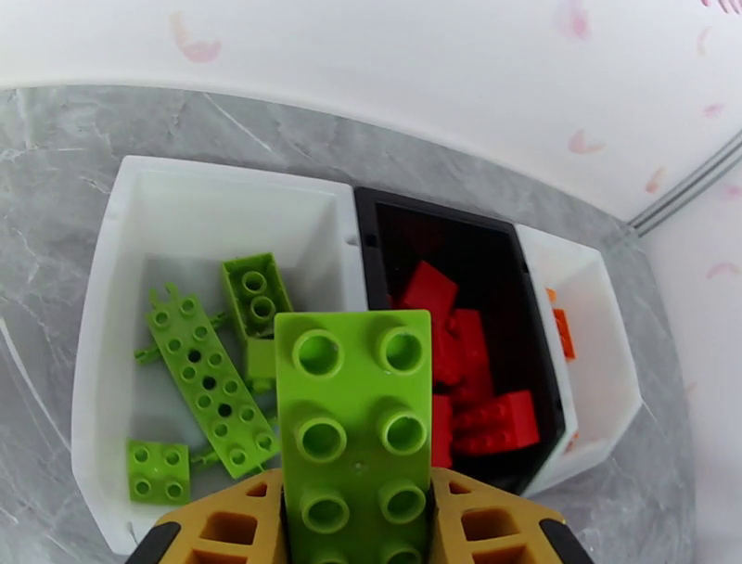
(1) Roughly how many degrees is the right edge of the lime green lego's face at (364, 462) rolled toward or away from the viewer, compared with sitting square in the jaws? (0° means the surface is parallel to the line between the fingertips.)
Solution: 6 degrees away
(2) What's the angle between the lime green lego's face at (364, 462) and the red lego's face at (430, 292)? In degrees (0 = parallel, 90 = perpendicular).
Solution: 25 degrees
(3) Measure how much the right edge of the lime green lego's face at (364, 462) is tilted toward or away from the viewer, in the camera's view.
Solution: 8 degrees away
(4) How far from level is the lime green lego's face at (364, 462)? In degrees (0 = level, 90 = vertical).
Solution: 27 degrees
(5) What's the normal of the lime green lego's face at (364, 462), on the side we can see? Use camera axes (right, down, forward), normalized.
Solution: (0.14, -0.12, -0.98)
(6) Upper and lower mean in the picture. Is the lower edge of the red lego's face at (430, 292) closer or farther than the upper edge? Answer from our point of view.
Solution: Closer
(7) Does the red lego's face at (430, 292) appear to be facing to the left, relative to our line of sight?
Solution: No
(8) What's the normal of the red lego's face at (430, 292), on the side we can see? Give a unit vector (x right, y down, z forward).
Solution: (0.41, -0.41, -0.81)
